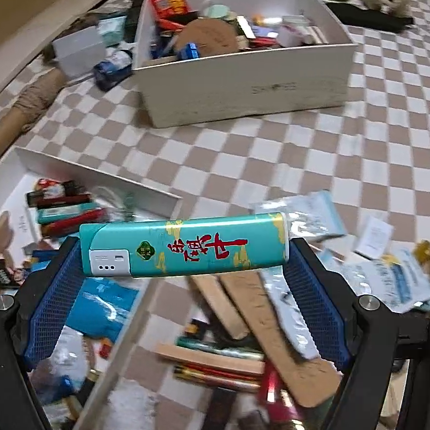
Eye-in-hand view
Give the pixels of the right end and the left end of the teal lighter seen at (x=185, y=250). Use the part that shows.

(x=289, y=237) and (x=80, y=255)

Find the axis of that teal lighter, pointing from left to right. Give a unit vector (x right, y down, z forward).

[0.99, -0.10, 0.06]

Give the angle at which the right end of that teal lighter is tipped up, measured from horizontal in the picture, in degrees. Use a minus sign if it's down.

5

